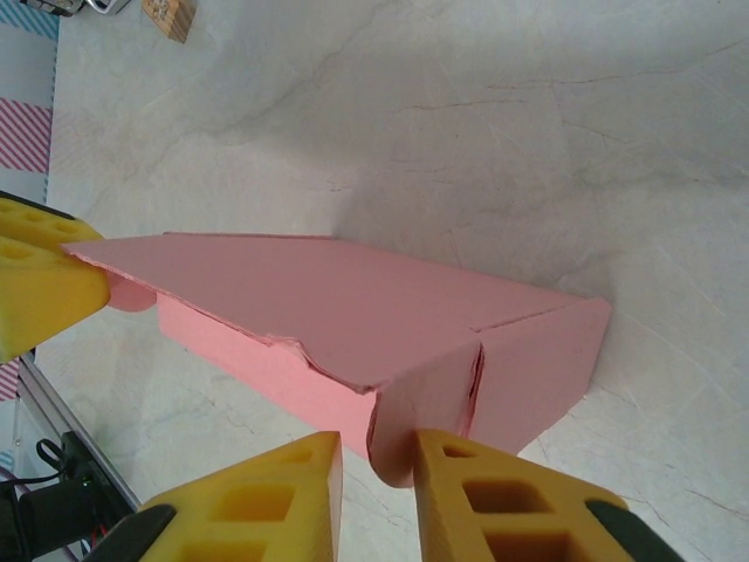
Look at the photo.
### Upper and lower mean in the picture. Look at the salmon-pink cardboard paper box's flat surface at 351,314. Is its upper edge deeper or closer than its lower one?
Deeper

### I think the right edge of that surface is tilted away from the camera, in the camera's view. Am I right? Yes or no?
Yes

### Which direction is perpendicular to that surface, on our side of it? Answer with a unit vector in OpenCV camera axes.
(0.11, -0.97, -0.21)

